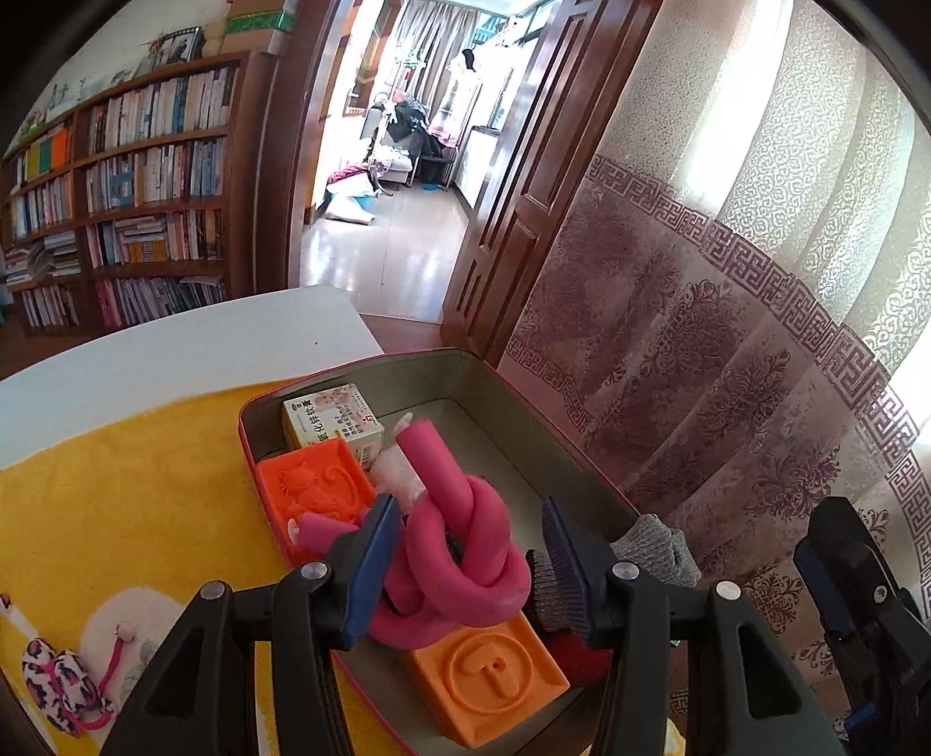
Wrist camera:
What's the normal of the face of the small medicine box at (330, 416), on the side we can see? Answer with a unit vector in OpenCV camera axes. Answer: (0.27, -0.75, -0.61)
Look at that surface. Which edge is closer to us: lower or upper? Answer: lower
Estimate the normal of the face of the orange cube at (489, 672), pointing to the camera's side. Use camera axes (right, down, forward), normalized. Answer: (0.28, -0.73, -0.63)
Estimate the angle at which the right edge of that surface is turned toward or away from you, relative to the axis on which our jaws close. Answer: away by 16 deg
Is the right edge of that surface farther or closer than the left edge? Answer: farther
